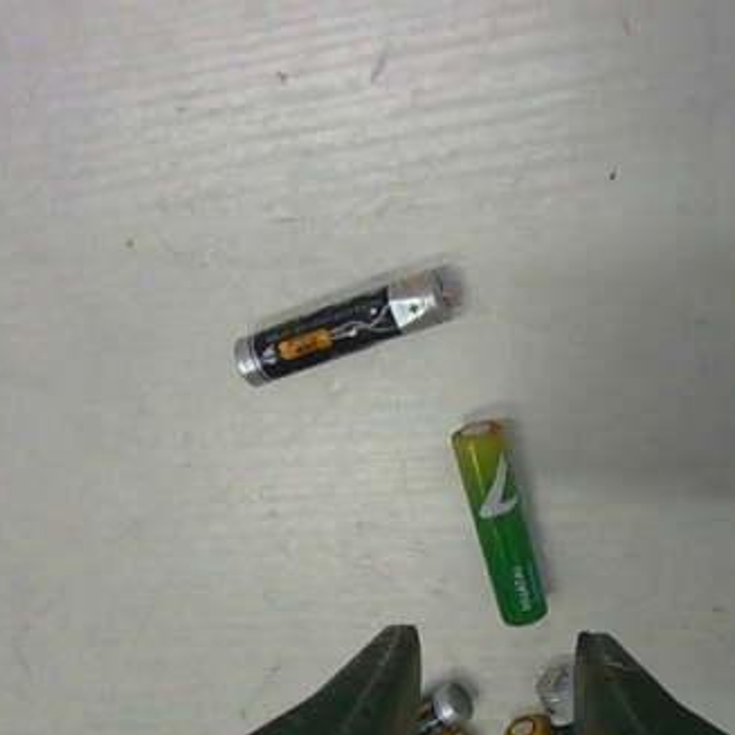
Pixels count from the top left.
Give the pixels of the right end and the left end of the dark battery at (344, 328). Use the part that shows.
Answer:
(449, 291) and (236, 367)
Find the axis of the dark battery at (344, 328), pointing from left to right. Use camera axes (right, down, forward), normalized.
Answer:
(0.88, -0.31, -0.35)
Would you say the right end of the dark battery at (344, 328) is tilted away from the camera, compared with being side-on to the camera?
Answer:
No
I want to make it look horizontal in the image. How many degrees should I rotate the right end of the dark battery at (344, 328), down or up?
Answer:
Turn it down by 20 degrees
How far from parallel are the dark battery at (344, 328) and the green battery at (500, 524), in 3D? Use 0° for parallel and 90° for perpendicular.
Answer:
83 degrees
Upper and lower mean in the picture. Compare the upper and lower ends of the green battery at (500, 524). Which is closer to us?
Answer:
Upper
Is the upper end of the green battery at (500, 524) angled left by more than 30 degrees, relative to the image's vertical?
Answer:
No
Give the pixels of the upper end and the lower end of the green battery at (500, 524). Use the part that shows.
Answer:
(474, 422) and (526, 625)
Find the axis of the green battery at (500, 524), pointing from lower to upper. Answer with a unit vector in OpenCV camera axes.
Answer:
(-0.27, -0.94, -0.19)
